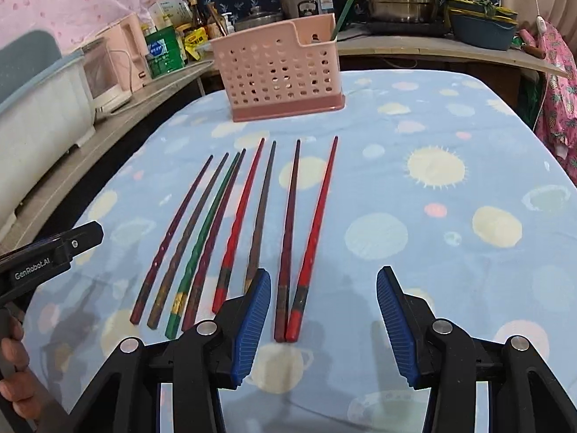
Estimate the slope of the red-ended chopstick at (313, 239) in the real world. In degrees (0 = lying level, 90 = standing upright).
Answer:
0°
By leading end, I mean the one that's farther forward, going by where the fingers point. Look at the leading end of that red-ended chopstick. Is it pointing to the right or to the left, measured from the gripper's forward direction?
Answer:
Right
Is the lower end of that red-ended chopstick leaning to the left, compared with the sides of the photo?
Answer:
Yes
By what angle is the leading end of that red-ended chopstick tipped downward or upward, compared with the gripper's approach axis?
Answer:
30° up
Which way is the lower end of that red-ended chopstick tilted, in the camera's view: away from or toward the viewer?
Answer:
Toward
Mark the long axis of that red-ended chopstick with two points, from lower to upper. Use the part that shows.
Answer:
(290, 342) and (336, 136)
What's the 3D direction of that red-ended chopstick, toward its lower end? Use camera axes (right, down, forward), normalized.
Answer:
(-0.24, 0.72, -0.66)
